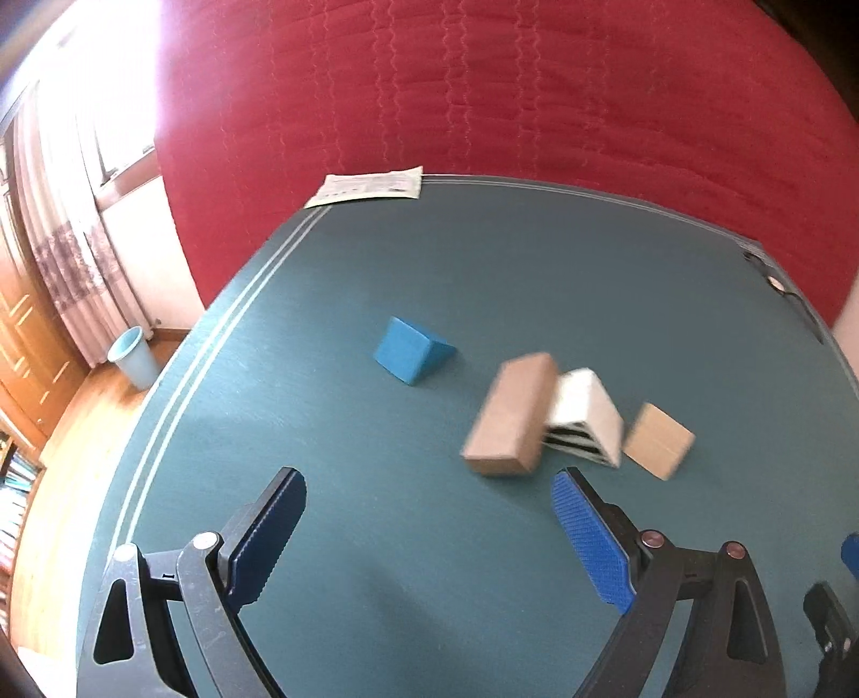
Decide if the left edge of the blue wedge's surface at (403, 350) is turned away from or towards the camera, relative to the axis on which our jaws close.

away from the camera

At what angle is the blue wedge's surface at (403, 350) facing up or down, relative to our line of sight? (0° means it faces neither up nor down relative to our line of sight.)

6 deg up

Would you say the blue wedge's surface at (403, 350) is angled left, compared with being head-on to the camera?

yes

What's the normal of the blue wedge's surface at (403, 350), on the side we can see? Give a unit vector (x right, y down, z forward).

[-0.51, -0.10, -0.85]

